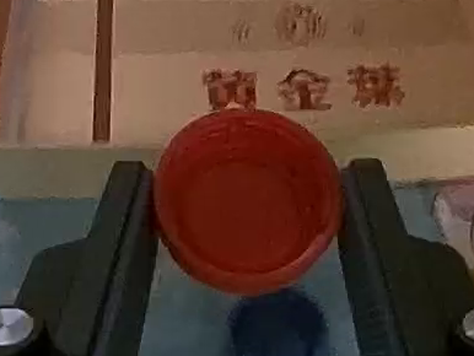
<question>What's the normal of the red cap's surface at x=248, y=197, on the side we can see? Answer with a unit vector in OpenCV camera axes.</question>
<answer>x=0.05, y=-0.20, z=-0.98</answer>
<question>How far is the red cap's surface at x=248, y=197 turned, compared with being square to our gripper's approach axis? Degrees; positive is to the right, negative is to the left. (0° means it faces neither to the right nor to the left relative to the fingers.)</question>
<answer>4</answer>
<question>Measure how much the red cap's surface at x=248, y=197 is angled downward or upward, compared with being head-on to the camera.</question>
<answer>10 deg upward.</answer>
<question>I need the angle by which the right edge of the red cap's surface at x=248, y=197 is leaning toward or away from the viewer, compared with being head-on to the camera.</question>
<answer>4 deg away from the viewer.</answer>
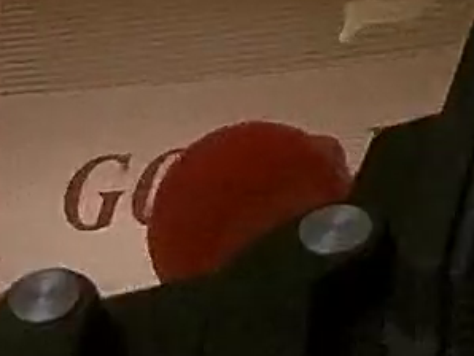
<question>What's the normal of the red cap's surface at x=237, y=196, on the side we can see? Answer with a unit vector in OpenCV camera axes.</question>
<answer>x=-0.29, y=-0.22, z=-0.93</answer>
